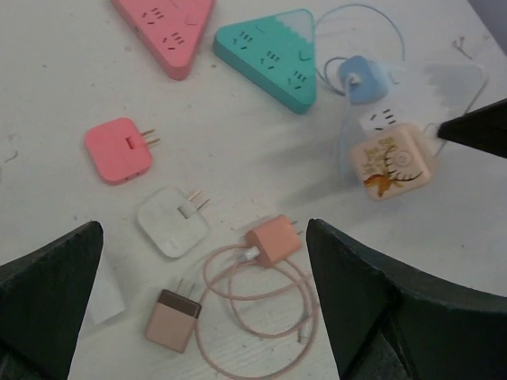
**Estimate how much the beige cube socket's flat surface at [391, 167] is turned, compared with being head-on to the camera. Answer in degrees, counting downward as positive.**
6

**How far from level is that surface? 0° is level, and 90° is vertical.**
56 deg.

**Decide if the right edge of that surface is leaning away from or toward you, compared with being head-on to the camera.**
Toward me.

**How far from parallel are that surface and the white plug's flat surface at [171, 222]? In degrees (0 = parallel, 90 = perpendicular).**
57 deg.

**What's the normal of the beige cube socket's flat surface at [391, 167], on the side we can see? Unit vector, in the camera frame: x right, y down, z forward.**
x=-0.51, y=0.16, z=-0.85

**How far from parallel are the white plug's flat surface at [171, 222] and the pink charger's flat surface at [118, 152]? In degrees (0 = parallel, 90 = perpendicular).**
1 deg.

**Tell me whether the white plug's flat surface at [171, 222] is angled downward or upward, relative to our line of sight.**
Upward.

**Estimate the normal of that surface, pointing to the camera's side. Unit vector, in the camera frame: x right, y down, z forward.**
x=0.32, y=-0.31, z=-0.89

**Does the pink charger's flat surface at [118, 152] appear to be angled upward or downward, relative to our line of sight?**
Upward.

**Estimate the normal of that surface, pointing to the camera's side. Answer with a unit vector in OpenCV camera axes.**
x=0.33, y=-0.28, z=-0.90

